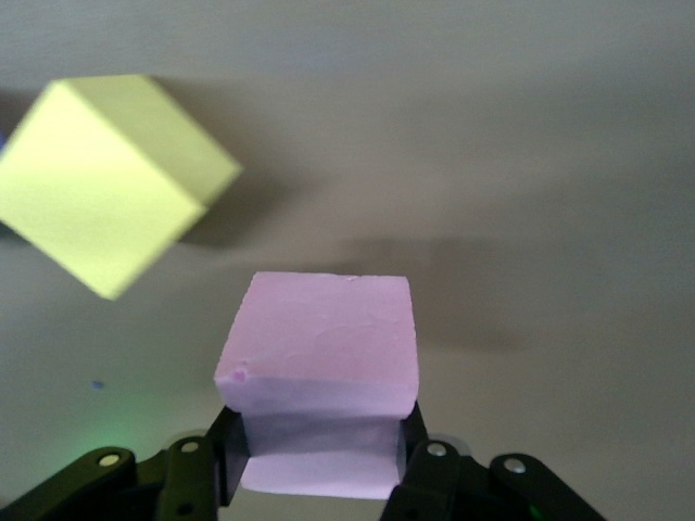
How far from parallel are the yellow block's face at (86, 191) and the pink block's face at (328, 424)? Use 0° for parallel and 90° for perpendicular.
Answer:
6 deg
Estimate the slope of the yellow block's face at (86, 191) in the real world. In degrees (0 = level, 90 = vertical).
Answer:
2 deg
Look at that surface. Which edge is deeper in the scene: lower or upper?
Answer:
lower
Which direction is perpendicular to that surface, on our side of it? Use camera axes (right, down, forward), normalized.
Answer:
(0.01, 0.42, -0.91)
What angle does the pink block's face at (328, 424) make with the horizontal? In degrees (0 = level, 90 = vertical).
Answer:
5 deg
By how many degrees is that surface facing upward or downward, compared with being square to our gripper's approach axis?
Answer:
down by 26 deg
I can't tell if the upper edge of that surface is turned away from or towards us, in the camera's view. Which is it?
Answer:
towards
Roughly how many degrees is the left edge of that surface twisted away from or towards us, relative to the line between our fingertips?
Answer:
away by 2 deg
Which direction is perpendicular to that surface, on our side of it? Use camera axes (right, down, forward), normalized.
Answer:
(-0.04, 0.50, -0.86)
